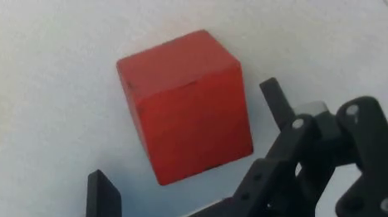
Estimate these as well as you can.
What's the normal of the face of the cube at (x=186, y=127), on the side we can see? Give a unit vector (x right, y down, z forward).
[0.30, 0.43, -0.85]
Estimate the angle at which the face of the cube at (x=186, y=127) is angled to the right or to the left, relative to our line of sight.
right by 19°
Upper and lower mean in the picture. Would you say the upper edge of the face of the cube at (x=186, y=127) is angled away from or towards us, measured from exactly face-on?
towards
